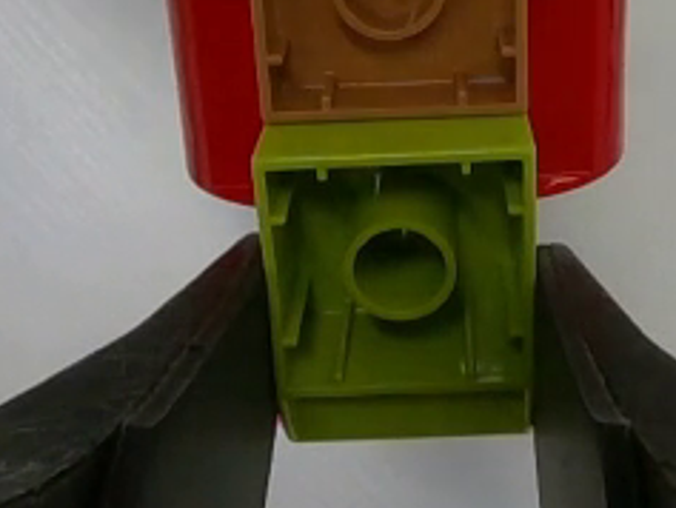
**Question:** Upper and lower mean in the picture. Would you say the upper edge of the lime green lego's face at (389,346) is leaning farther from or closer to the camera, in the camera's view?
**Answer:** closer to the camera

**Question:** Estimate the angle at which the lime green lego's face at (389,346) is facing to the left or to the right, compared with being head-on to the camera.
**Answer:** 3° to the left

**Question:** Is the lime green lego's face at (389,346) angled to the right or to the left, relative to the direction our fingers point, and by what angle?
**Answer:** 1° to the right

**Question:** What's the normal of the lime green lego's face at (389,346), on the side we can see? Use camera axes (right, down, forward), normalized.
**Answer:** (-0.09, 0.41, -0.91)

